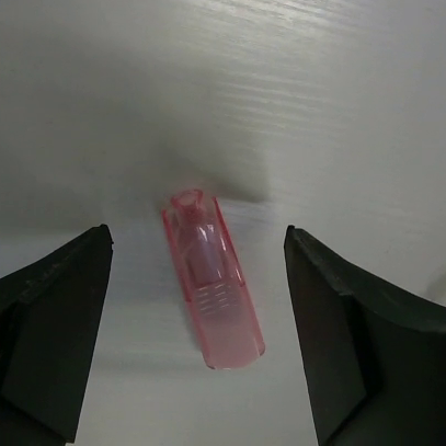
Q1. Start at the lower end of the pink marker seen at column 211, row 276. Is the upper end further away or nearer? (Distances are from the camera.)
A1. nearer

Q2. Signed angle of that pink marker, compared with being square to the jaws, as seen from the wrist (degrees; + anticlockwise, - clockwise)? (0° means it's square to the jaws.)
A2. 15

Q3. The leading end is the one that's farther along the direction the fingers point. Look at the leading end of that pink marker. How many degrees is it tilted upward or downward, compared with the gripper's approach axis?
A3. upward by 66°

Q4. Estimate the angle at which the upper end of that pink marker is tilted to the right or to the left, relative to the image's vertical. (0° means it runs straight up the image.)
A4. to the left by 18°

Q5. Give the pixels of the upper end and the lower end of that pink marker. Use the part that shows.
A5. column 184, row 191 and column 240, row 367

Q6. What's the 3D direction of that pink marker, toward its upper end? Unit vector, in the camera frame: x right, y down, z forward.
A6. x=-0.24, y=-0.83, z=-0.50

